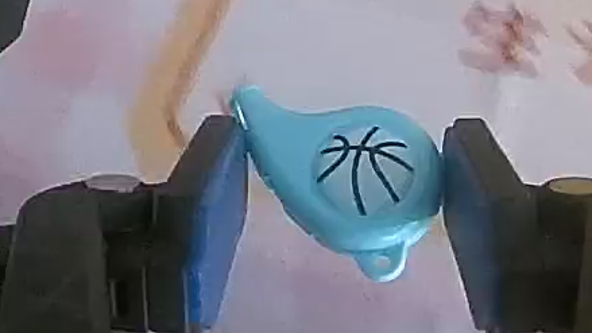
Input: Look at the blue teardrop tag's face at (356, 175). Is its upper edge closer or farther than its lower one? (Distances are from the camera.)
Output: Farther
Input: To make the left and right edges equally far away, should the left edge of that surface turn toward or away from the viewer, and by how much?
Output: Turn it toward the viewer by 3 degrees
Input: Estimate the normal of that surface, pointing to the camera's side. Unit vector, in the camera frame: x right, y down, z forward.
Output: (-0.10, -0.39, -0.91)
